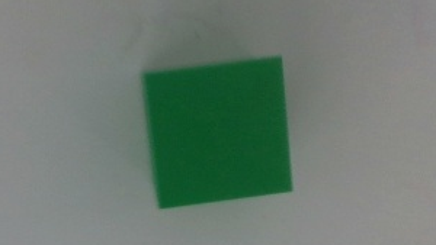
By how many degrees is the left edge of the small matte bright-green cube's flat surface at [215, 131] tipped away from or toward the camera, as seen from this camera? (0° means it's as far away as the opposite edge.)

Toward the camera by 9 deg.

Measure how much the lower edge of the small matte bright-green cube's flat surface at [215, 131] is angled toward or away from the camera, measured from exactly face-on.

Away from the camera by 4 deg.

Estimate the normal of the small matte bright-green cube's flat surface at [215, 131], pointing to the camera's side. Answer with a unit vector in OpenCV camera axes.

(0.16, 0.06, -0.99)

